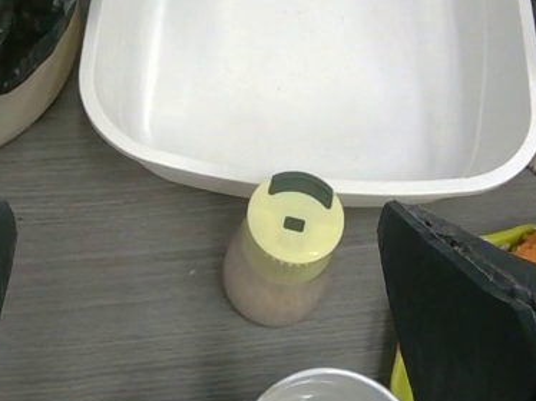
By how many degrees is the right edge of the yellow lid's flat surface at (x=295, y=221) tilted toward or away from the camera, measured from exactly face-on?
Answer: 6° away from the camera
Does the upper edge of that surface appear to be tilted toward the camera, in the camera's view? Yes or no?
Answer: no
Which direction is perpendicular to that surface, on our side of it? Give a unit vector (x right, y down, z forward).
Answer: x=0.06, y=-0.34, z=-0.94
